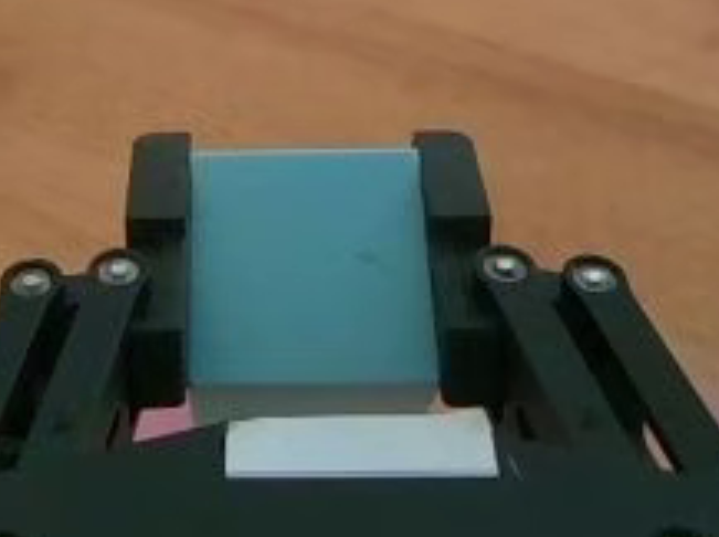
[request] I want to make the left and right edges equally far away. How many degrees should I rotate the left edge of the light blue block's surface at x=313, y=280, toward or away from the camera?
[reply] 0 degrees
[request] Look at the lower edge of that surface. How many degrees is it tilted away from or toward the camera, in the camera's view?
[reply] toward by 27 degrees
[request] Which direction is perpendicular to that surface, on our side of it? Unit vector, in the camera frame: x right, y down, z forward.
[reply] [0.03, -0.47, -0.88]
